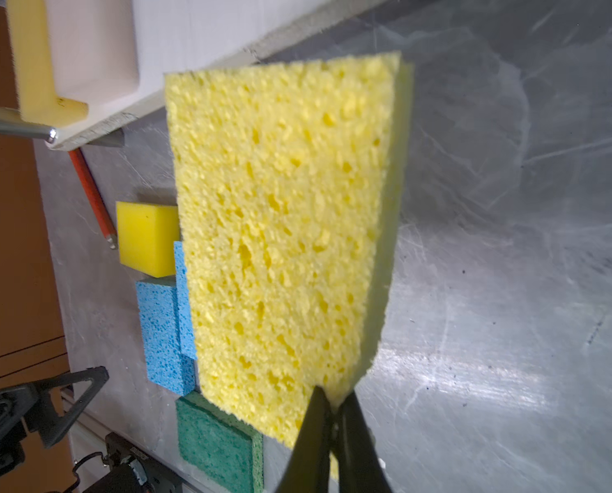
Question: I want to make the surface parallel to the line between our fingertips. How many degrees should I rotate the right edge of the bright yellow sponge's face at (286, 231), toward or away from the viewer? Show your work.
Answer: Normal (right, down, forward): x=-0.58, y=0.31, z=-0.76
Line between the fingertips: x=1.00, y=0.00, z=-0.09
Result: turn it away from the viewer by 31°

